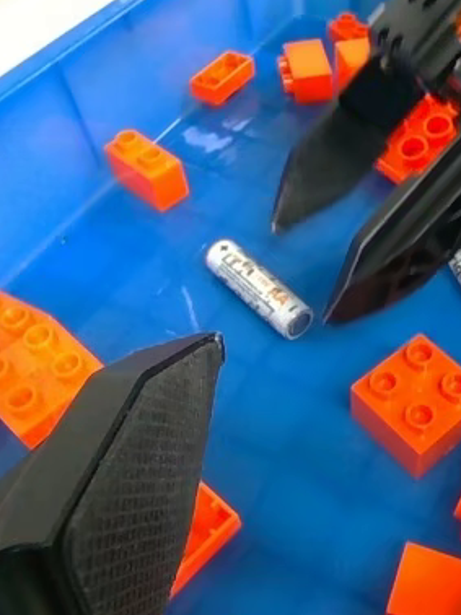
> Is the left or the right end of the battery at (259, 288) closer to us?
The right end.
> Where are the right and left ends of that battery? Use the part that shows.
(306, 330) and (210, 246)
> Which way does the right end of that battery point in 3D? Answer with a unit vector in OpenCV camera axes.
(0.57, 0.54, -0.62)
